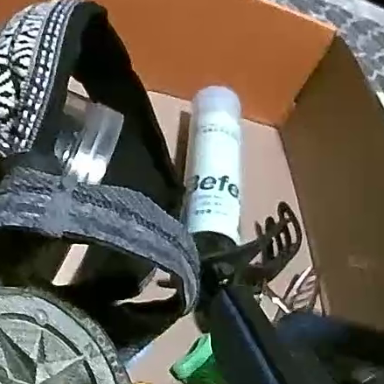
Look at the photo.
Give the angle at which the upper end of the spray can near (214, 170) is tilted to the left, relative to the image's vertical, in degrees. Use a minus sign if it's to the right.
-1
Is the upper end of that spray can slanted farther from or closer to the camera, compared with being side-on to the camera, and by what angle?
46° farther from the camera
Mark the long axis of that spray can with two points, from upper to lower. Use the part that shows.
(214, 87) and (211, 253)
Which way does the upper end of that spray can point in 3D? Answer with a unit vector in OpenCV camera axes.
x=0.05, y=-0.74, z=0.68
